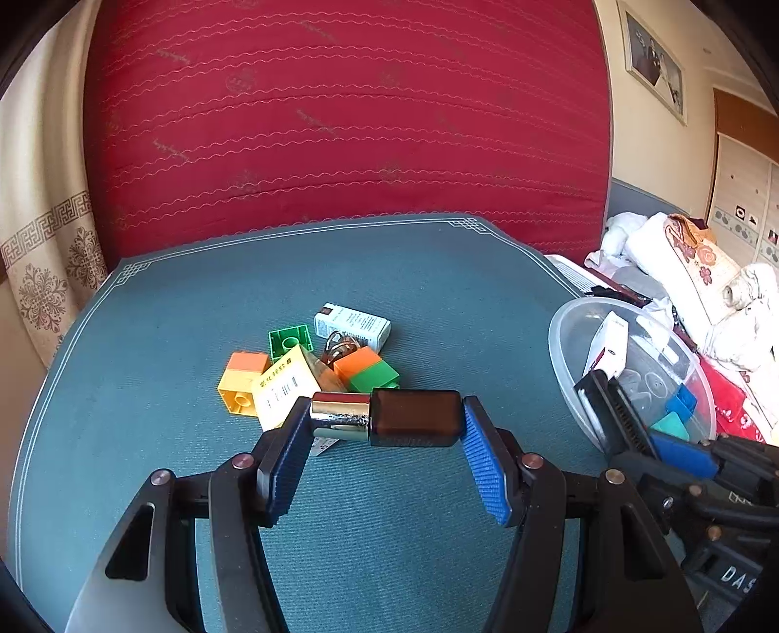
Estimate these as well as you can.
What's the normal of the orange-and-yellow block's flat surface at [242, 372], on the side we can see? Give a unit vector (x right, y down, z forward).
x=0.05, y=-0.79, z=-0.62
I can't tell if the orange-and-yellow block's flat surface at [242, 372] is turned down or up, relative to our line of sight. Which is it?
Up.
